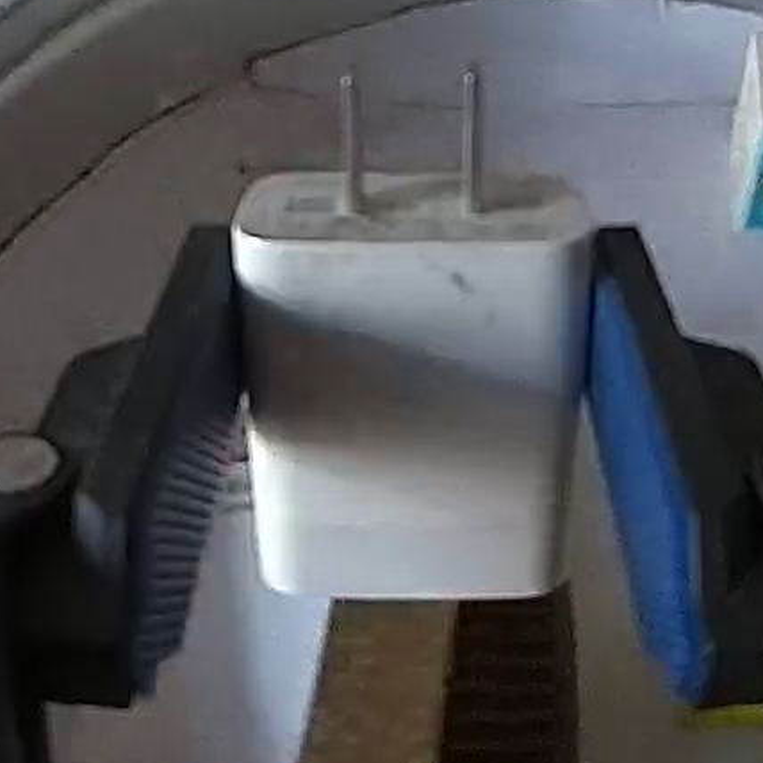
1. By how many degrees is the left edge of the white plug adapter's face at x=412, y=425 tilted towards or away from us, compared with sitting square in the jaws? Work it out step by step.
Normal (right, down, forward): x=-0.04, y=0.57, z=-0.82
Line between the fingertips: x=1.00, y=0.01, z=-0.01
Result: 2° away.
